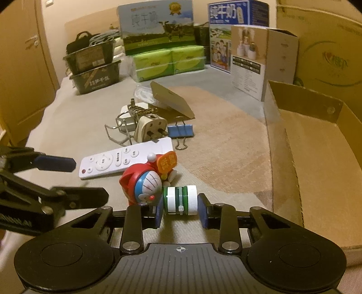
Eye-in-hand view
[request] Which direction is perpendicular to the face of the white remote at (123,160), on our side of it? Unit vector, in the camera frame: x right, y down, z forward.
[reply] [-0.13, -0.65, -0.75]
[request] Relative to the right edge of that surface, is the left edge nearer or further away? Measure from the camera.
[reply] Further away
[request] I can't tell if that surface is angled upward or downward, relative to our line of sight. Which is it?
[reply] Up
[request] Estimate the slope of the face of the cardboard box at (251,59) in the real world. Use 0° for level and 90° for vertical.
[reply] 89°
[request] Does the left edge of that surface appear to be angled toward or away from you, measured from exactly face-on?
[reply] Away
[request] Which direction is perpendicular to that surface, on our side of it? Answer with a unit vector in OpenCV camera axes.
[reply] [-0.92, 0.29, -0.26]
